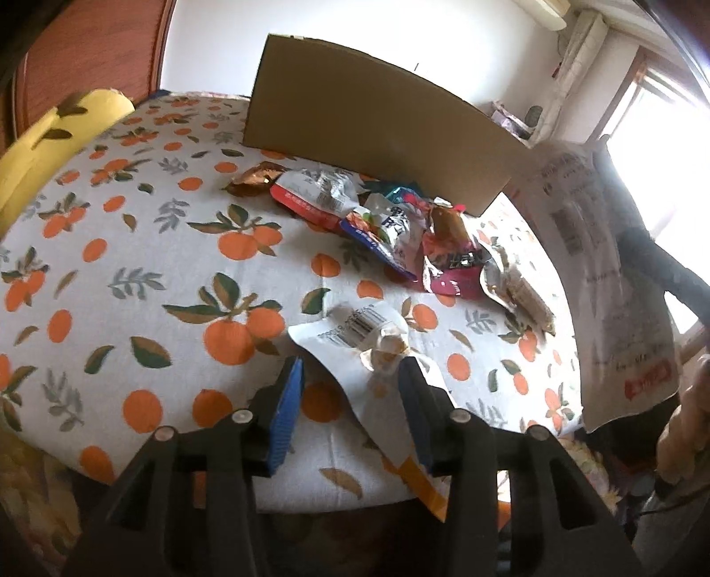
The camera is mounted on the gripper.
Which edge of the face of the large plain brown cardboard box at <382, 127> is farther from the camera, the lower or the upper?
Lower.
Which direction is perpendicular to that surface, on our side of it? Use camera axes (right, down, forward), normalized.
[0.04, 0.82, -0.57]
